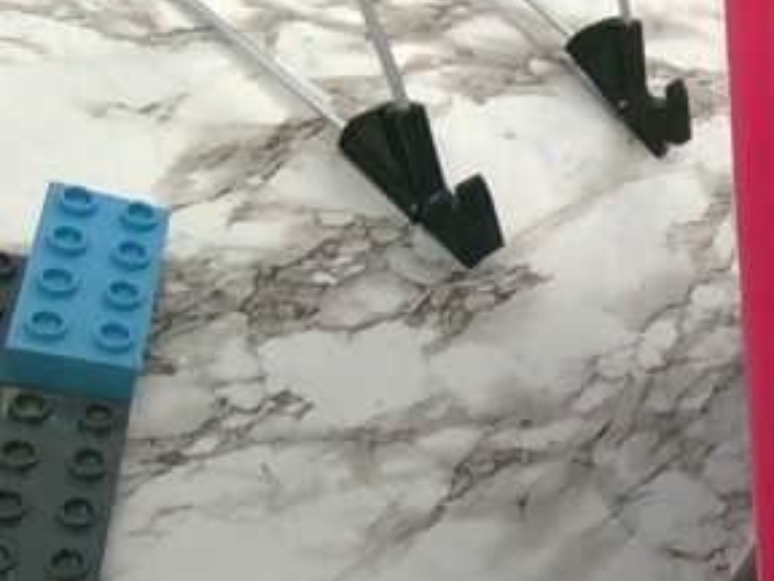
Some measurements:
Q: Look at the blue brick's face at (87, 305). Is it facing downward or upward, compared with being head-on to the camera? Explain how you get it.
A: Normal (right, down, forward): x=0.29, y=-0.57, z=-0.77
Result: up
